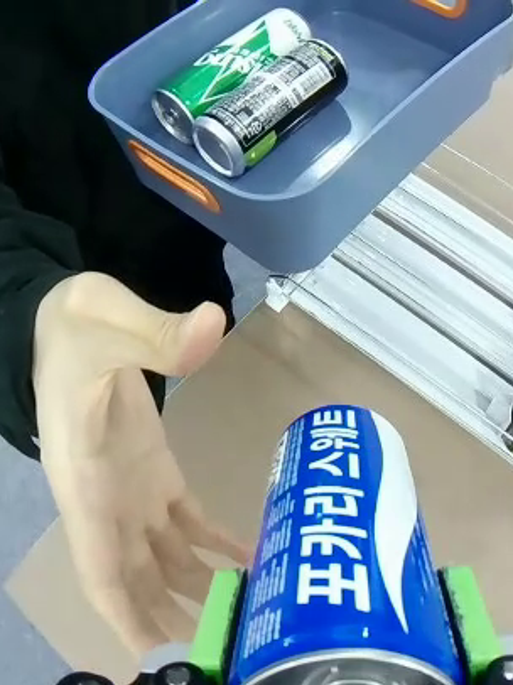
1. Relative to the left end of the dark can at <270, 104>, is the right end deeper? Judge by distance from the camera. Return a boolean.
True
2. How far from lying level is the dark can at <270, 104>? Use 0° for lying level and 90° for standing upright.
2°.
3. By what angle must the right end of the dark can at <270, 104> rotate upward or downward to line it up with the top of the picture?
Turn it down by 40°.
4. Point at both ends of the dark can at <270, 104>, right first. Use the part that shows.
<336, 51> and <206, 160>
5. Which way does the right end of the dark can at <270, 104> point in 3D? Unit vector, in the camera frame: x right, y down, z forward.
x=0.67, y=-0.73, z=0.16
